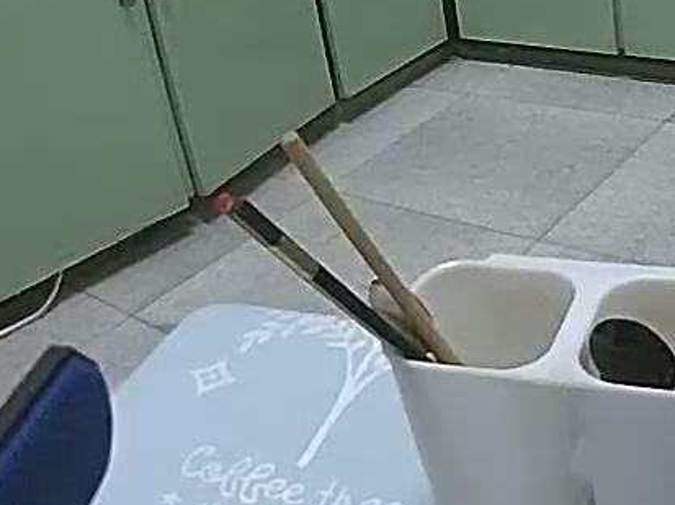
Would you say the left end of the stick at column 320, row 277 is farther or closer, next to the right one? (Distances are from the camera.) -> Closer.
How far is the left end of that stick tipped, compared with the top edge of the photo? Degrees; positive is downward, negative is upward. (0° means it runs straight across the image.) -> -40
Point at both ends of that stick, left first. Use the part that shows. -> column 219, row 192 and column 423, row 360
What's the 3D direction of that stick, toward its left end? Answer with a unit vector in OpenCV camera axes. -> x=-0.63, y=-0.54, z=-0.56
